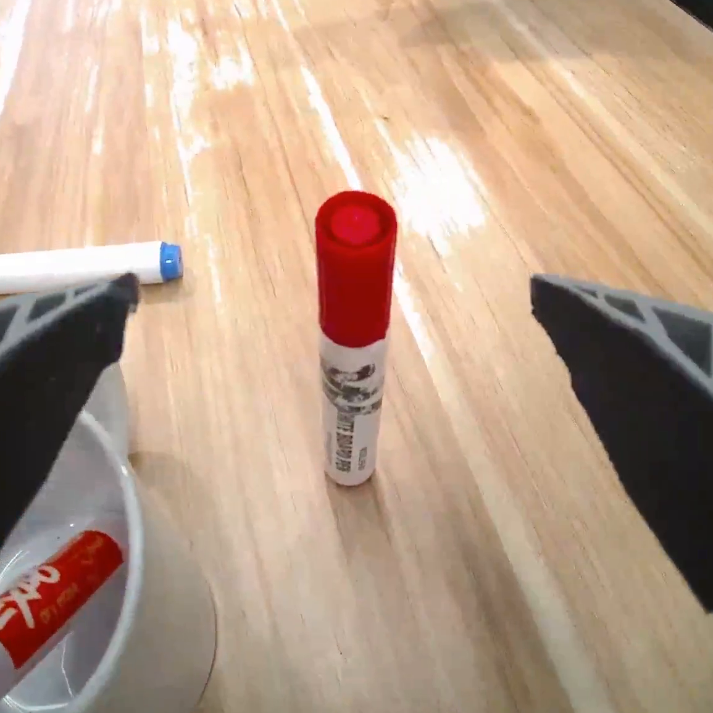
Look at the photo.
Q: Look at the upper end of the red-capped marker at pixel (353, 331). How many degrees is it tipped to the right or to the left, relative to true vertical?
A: 0 degrees
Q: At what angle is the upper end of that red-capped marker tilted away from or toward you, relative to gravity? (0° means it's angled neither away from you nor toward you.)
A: 3 degrees away
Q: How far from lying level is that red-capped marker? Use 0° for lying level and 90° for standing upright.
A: 87 degrees
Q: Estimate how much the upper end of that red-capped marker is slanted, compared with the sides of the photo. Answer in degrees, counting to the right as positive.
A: 2
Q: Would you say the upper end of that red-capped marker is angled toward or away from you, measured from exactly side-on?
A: toward
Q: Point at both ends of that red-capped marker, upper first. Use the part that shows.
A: (357, 190) and (348, 485)
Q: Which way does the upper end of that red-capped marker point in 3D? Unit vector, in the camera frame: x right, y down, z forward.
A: x=0.02, y=-0.53, z=-0.85
